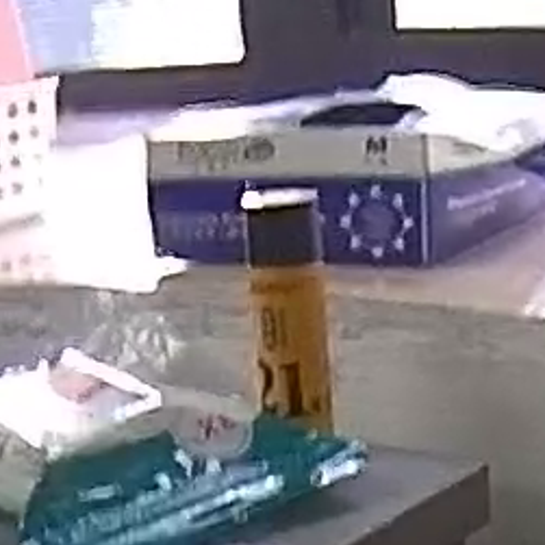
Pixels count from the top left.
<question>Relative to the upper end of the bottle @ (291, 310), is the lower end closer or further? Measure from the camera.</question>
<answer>Further</answer>
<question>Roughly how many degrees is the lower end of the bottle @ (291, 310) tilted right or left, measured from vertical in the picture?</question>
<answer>5 degrees right</answer>
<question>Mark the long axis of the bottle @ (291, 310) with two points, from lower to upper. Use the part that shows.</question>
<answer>(301, 433) and (280, 188)</answer>
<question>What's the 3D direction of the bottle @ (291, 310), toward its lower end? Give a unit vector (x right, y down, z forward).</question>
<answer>(0.09, 0.98, 0.18)</answer>
